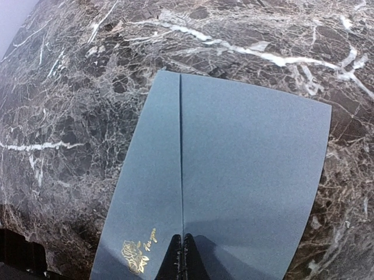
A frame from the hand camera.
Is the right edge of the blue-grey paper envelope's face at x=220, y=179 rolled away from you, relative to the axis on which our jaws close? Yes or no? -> no
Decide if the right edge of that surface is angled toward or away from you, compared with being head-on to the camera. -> toward
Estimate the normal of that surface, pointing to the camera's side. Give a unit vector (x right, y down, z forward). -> x=-0.35, y=-0.27, z=-0.90
